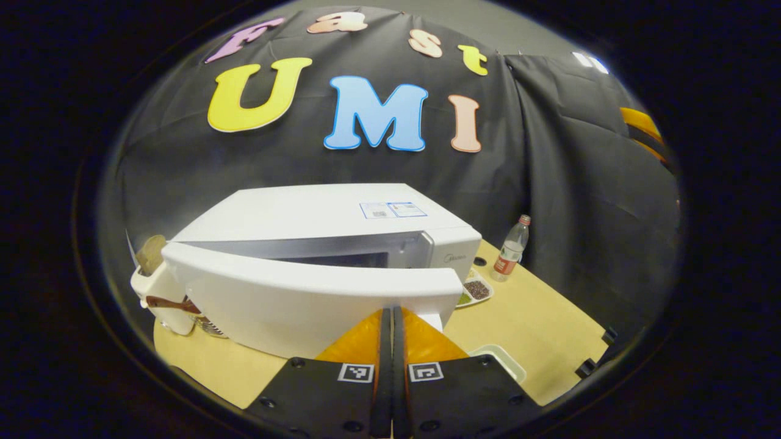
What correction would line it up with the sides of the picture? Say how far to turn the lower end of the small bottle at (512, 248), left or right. turn it 25° right
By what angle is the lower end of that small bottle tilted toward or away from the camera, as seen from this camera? 16° away
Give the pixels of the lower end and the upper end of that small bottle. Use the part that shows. (496, 280) and (526, 215)
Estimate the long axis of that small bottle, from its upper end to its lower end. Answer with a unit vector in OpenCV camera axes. x=-0.19, y=0.94, z=0.29
